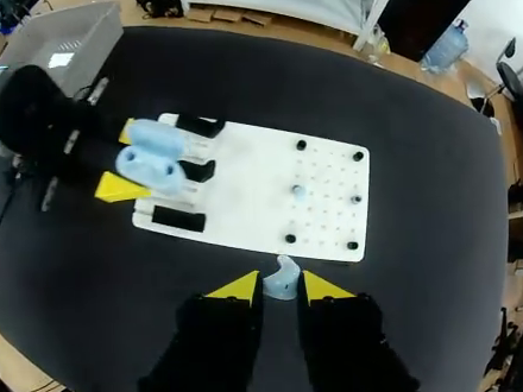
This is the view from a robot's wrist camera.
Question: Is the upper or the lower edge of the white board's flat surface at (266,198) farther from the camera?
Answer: The upper edge.

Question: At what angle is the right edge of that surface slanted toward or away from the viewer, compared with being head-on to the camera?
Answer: 5 degrees away from the viewer.

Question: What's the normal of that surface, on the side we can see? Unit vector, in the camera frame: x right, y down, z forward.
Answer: [0.06, -0.20, -0.98]

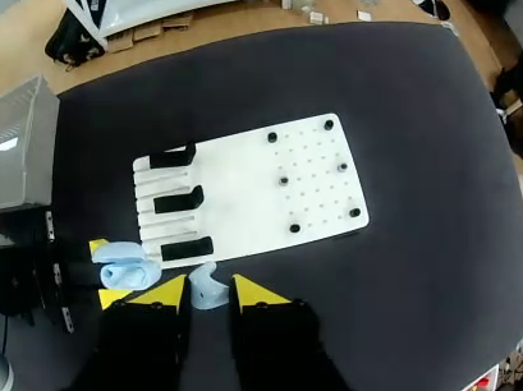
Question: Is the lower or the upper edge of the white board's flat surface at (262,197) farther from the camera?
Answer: The upper edge.

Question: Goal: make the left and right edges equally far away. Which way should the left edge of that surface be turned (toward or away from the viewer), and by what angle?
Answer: Turn it 1 degree toward the viewer.

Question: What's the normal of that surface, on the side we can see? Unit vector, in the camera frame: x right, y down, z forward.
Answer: [-0.02, -0.19, -0.98]

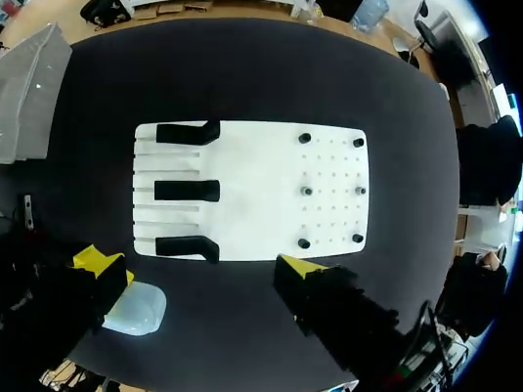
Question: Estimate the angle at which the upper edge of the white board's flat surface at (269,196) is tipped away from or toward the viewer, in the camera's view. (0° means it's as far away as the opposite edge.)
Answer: 2 degrees toward the viewer.

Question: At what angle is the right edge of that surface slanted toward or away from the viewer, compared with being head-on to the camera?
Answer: 12 degrees away from the viewer.

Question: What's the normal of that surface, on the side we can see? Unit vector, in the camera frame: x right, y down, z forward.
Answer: [0.18, 0.03, -0.98]

